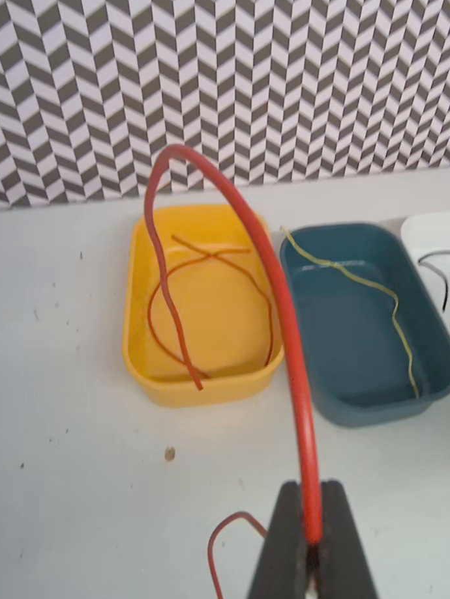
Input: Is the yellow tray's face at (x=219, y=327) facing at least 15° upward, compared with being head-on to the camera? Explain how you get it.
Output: Normal (right, down, forward): [0.00, -0.63, -0.77]
Result: Yes
